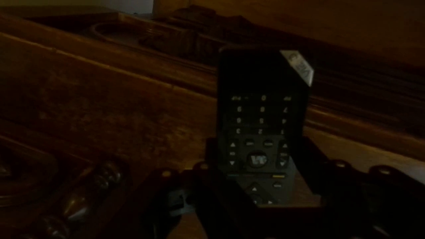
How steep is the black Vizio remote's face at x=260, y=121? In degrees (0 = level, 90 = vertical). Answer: 13°.
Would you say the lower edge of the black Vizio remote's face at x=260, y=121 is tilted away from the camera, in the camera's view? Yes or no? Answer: Yes.
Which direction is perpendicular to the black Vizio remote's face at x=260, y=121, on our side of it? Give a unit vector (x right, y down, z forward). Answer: x=-0.01, y=0.34, z=-0.94
